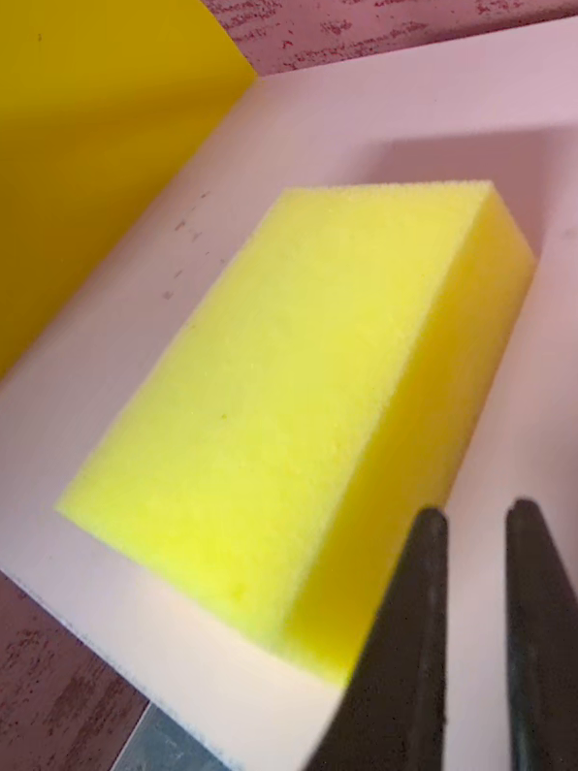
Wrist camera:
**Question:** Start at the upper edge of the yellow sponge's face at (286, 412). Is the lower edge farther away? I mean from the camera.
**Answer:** no

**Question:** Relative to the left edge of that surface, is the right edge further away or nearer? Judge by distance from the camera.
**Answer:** nearer

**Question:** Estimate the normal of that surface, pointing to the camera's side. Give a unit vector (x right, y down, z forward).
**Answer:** [-0.59, -0.50, -0.63]

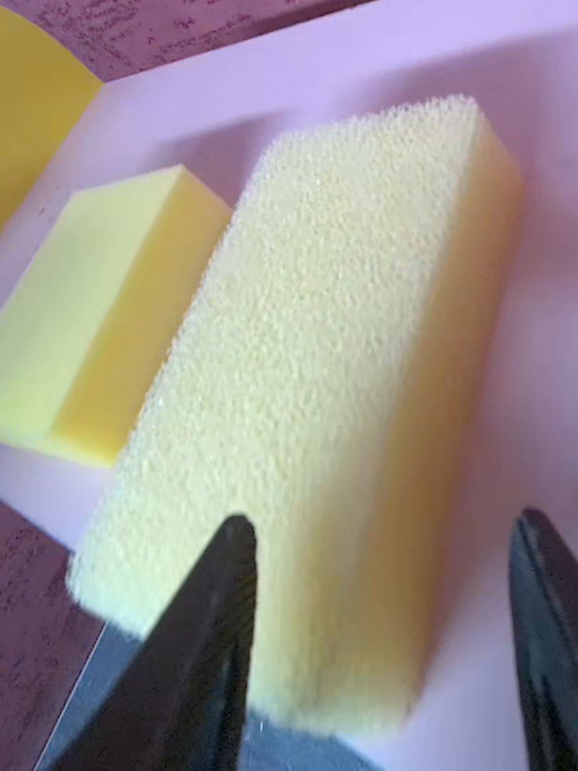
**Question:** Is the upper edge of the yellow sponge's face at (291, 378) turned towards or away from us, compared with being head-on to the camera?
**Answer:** away

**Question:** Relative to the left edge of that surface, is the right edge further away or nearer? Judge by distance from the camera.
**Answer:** nearer

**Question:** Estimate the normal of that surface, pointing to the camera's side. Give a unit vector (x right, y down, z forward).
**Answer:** [-0.60, -0.40, -0.69]

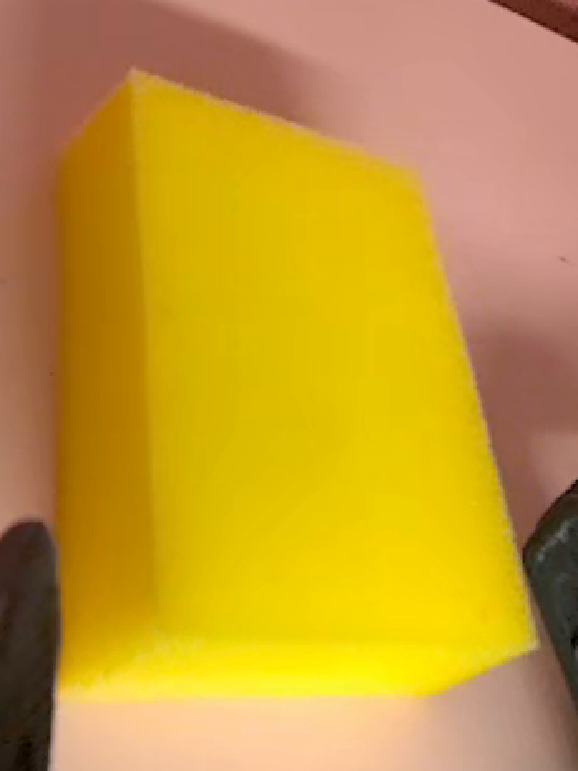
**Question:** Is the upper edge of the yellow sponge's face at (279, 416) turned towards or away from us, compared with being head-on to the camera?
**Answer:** away

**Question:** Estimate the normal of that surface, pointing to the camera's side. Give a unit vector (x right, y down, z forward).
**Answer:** [0.58, -0.39, -0.71]

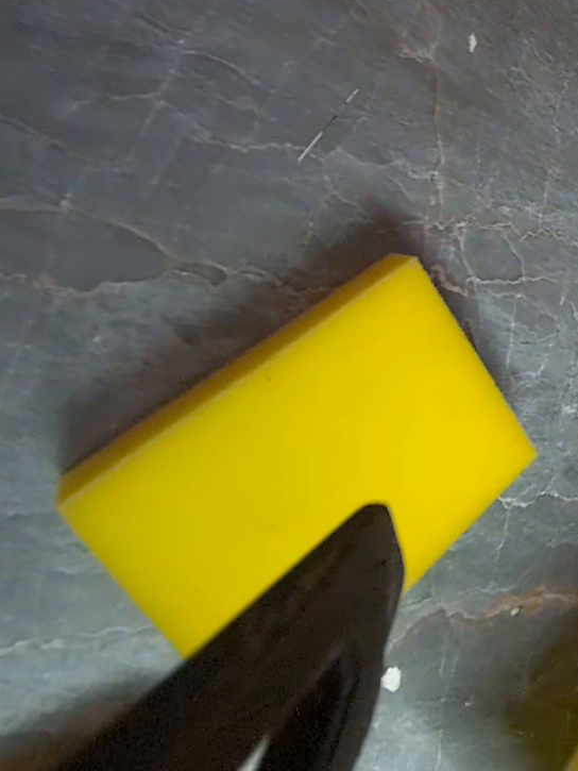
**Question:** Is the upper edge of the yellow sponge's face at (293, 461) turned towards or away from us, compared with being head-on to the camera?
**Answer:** towards

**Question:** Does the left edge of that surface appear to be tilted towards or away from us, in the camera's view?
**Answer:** towards

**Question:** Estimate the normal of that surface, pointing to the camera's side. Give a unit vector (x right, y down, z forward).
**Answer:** [0.18, 0.16, -0.97]

